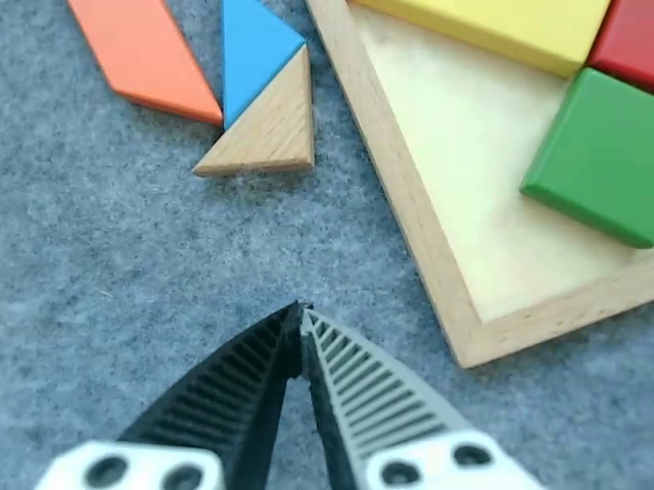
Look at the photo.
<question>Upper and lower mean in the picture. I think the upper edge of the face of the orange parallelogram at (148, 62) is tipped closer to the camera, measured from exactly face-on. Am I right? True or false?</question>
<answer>False.</answer>
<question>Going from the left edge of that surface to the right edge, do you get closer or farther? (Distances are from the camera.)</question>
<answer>Closer.</answer>
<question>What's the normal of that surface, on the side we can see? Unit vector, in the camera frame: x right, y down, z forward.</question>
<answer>(-0.08, -0.07, -0.99)</answer>
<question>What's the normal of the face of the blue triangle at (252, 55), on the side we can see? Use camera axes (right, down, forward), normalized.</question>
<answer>(-0.09, -0.07, -0.99)</answer>
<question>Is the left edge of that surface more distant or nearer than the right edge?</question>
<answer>More distant.</answer>
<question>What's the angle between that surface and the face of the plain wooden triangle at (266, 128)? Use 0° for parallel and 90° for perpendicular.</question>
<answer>3 deg.</answer>
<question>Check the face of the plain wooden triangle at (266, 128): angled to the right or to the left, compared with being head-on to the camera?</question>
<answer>Left.</answer>
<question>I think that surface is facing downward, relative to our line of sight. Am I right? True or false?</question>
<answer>False.</answer>
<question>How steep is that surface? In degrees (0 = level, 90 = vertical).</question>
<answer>4 deg.</answer>
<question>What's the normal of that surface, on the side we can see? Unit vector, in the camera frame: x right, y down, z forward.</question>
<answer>(-0.12, -0.12, -0.99)</answer>
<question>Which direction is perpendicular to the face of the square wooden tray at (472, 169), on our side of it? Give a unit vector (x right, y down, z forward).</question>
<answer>(-0.11, -0.07, -0.99)</answer>
